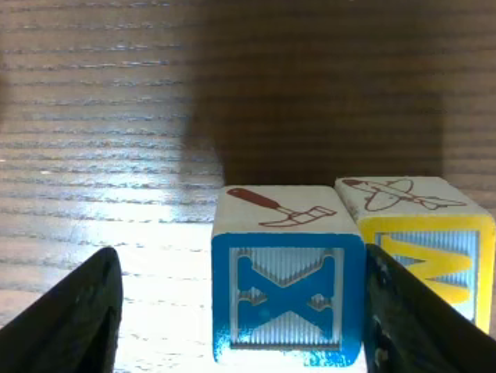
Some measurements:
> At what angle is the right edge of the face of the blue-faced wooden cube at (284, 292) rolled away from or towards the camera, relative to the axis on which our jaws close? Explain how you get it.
Normal (right, down, forward): (-0.02, 0.16, -0.99)
Line between the fingertips: (1.00, 0.00, 0.03)
Result: 3° towards the camera
